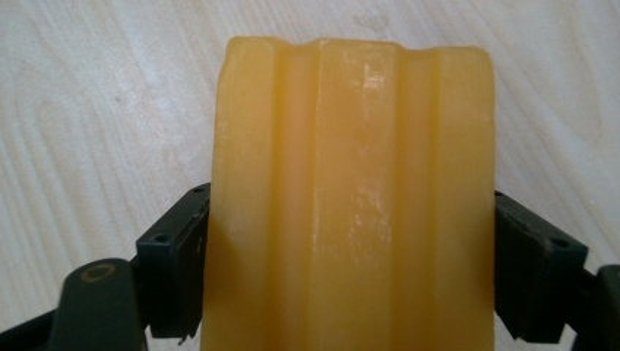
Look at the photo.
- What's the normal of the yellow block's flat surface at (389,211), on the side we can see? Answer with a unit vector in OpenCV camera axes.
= x=0.11, y=-0.02, z=-0.99
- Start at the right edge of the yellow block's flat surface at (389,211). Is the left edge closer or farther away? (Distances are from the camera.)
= Closer
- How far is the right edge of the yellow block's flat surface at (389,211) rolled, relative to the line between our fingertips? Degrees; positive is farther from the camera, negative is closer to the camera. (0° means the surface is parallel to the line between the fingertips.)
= 6
